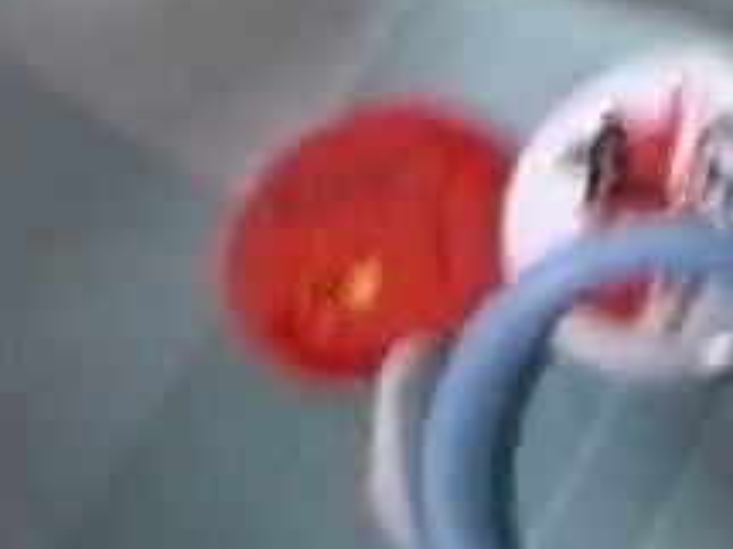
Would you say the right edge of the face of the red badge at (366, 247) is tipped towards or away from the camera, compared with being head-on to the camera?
towards
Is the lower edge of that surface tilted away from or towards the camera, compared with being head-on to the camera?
towards
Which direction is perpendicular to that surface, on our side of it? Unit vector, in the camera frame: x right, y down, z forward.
(-0.46, -0.41, -0.79)
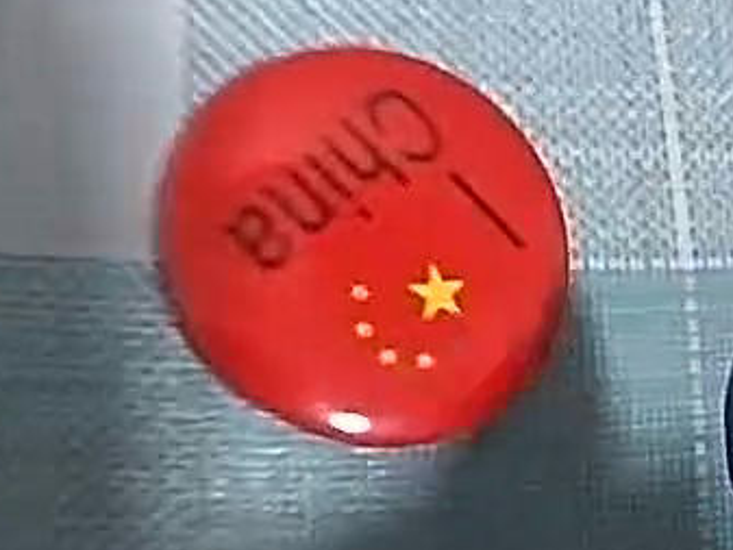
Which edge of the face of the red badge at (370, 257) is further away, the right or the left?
right
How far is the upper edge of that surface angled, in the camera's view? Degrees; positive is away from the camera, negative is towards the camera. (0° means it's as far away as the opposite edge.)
18
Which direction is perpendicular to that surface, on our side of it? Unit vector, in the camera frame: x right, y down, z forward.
(0.33, -0.28, -0.90)
